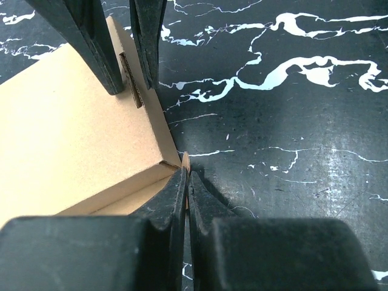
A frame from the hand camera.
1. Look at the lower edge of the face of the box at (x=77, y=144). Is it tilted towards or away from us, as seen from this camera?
Towards.
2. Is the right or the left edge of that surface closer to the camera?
Right.
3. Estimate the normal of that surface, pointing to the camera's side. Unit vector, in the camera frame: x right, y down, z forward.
(-0.26, -0.28, -0.92)
